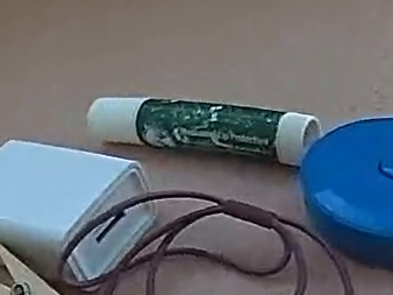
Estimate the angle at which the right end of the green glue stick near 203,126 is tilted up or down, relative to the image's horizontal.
down by 7°
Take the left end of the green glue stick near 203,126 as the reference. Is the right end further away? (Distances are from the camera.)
no
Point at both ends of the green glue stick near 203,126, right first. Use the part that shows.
318,144 and 87,116
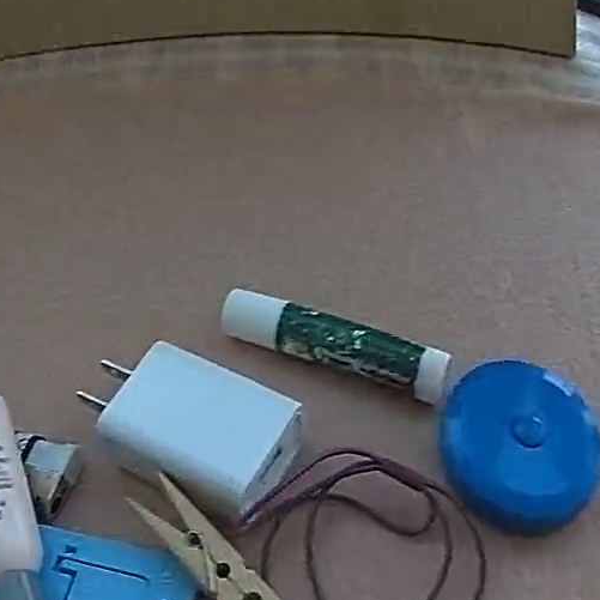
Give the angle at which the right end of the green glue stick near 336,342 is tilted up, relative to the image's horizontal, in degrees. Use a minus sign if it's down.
-17
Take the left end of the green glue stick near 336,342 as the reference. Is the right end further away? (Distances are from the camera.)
no
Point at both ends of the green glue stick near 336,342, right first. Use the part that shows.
447,379 and 222,311
